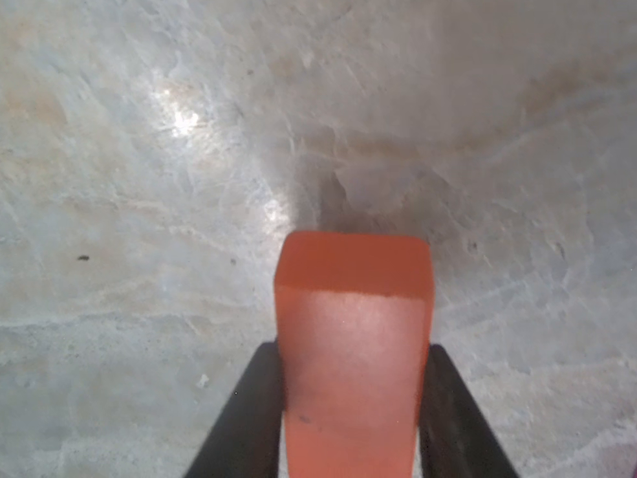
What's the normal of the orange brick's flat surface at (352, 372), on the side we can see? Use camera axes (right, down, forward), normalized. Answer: [-0.15, 0.60, -0.78]
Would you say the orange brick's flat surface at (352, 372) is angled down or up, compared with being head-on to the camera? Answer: down
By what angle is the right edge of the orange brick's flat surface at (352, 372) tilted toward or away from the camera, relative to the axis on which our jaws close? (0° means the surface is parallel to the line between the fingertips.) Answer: toward the camera by 6°
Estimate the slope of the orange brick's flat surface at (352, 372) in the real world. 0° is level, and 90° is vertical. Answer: 2°
